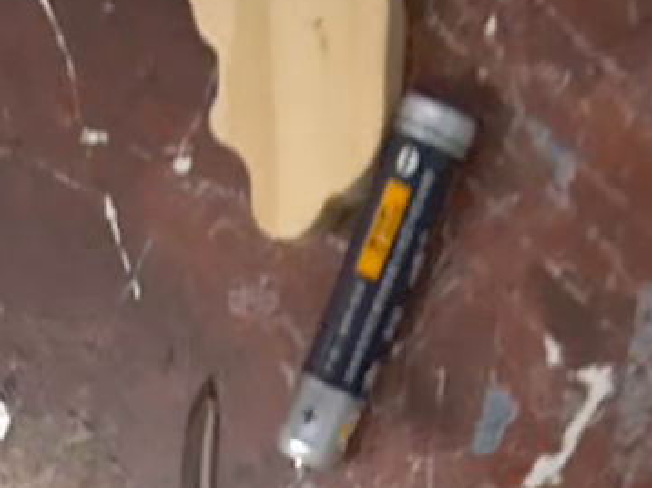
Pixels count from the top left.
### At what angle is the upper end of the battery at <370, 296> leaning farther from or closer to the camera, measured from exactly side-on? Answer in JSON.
{"direction": "closer", "degrees": 2}

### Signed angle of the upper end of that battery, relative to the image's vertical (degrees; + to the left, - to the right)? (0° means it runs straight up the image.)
-22

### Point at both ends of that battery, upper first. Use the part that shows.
<446, 102> and <301, 469>

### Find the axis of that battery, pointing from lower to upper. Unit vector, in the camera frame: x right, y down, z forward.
[0.39, -0.92, -0.02]

